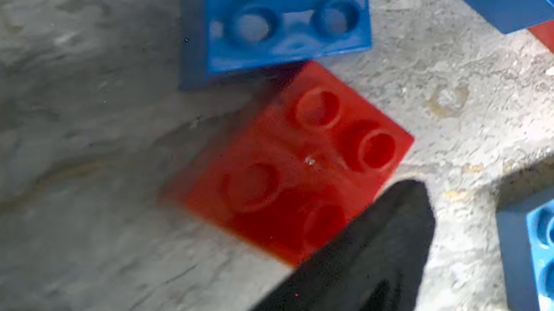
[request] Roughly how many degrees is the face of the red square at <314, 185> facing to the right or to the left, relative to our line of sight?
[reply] 15° to the right.
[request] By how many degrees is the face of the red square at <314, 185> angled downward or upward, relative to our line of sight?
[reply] 0°.
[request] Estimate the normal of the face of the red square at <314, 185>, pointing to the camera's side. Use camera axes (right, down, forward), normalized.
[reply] x=0.21, y=-0.04, z=-0.98
